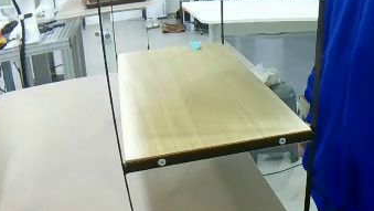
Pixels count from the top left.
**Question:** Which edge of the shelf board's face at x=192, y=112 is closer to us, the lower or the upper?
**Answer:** the lower edge

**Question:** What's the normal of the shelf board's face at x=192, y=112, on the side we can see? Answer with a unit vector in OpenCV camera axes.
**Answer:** [-0.07, -0.92, -0.40]

